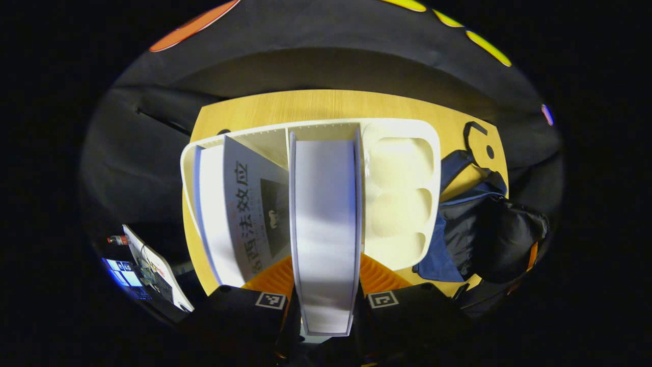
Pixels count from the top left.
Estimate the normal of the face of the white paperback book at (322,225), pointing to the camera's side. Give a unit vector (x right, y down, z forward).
[0.01, -0.11, -0.99]
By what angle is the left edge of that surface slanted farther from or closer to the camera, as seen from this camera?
1 deg farther
